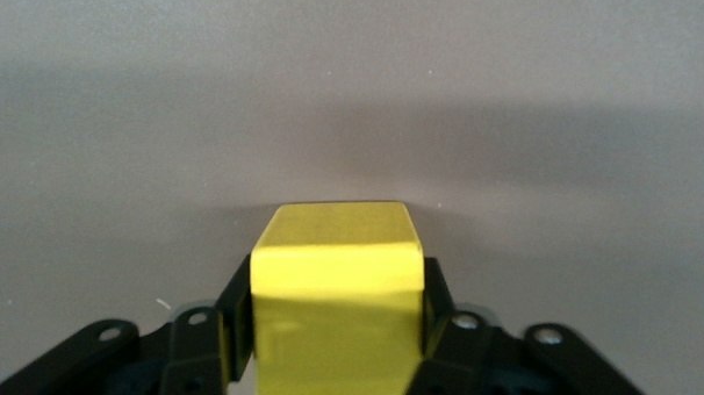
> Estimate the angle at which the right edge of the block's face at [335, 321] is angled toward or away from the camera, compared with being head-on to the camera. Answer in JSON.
{"direction": "toward", "degrees": 2}
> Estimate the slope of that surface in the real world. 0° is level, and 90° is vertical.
8°
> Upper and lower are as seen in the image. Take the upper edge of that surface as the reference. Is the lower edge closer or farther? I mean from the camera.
farther
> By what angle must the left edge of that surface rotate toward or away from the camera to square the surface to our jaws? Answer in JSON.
{"turn": "away", "degrees": 2}
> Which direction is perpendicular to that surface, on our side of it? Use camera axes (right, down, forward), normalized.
[0.00, 0.18, -0.98]
